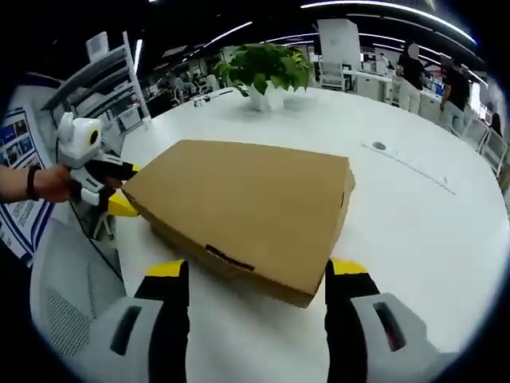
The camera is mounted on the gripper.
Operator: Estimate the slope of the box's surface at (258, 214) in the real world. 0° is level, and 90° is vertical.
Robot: 2 degrees.
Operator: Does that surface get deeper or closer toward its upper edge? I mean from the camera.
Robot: Deeper.
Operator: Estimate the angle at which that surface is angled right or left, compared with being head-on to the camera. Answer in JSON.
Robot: {"direction": "left", "degrees": 15}
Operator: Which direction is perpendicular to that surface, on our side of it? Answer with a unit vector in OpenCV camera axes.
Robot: x=-0.21, y=-0.72, z=-0.66
